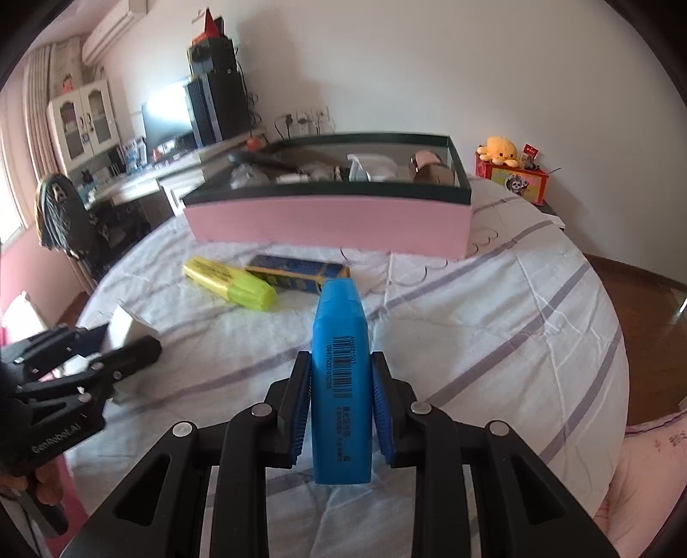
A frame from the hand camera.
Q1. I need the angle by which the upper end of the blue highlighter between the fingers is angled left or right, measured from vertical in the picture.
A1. Left by 3°.

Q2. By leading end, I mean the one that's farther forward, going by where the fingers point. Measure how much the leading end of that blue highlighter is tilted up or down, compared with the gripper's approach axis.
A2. Up by 41°.

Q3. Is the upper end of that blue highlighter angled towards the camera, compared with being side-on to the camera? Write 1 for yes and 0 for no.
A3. 0

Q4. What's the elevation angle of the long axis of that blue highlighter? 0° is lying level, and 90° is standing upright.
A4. 14°.

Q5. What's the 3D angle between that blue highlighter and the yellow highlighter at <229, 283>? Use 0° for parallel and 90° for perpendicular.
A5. 59°.

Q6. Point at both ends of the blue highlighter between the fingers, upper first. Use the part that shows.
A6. <336, 278> and <346, 484>

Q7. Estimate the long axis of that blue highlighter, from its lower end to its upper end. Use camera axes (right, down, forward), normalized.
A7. (-0.05, -0.79, 0.61)

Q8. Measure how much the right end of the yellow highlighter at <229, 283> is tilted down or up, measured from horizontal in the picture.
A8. Down by 24°.

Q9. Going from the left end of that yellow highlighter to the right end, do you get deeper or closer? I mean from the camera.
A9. Closer.

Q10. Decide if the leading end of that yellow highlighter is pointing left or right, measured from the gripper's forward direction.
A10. Left.

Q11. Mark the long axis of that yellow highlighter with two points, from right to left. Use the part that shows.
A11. <274, 303> and <184, 262>

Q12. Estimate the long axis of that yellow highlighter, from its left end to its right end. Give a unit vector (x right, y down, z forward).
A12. (0.86, 0.26, -0.44)

